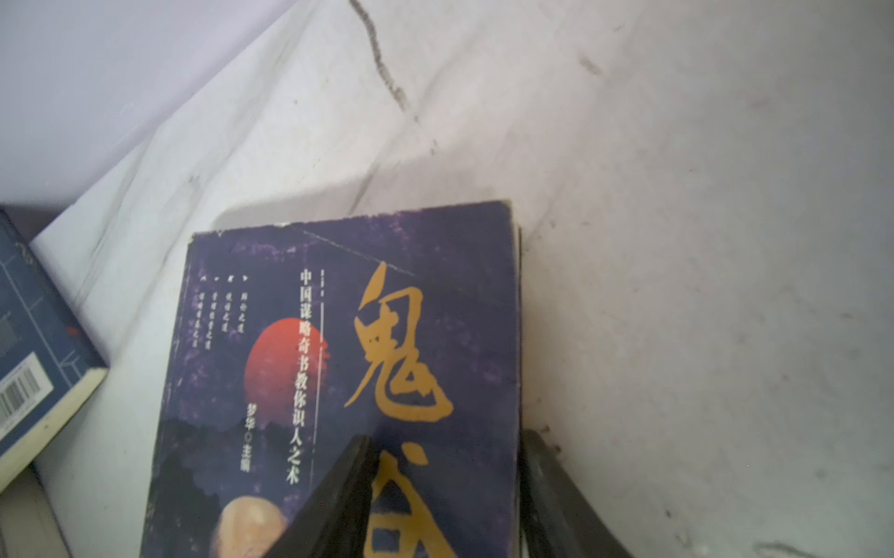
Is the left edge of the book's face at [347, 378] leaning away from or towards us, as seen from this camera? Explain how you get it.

Normal (right, down, forward): (-0.34, -0.12, -0.93)
Result: Away

